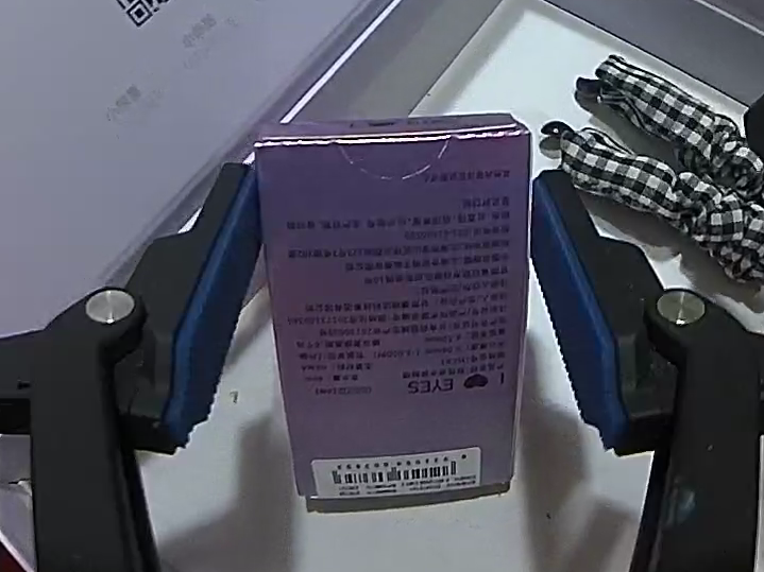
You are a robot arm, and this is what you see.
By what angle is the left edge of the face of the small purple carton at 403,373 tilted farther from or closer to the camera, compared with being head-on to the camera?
6° closer to the camera.
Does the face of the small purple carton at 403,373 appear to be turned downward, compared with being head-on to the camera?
Yep.
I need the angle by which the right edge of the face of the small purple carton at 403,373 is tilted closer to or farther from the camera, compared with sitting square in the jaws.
3° farther from the camera.
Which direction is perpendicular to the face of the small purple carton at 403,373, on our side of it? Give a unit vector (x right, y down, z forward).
x=0.06, y=0.53, z=-0.85
